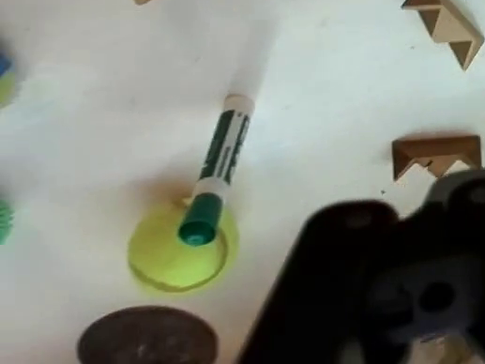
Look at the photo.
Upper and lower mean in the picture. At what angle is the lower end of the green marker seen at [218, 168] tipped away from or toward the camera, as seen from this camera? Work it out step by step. Ends: lower [193, 246]; upper [242, 95]
Axis, upper to lower (right, down, forward): x=-0.13, y=0.64, z=-0.76
Result: Toward by 50 degrees.
